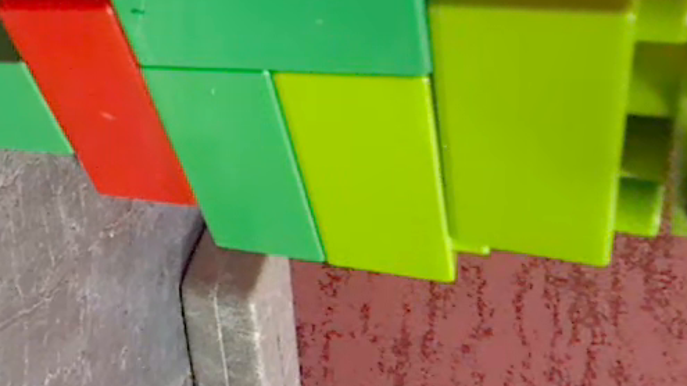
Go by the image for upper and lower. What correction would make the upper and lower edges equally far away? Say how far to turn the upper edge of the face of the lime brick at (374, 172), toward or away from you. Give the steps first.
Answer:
Normal (right, down, forward): x=-0.13, y=0.85, z=-0.51
Result: Turn it 58° away from me.
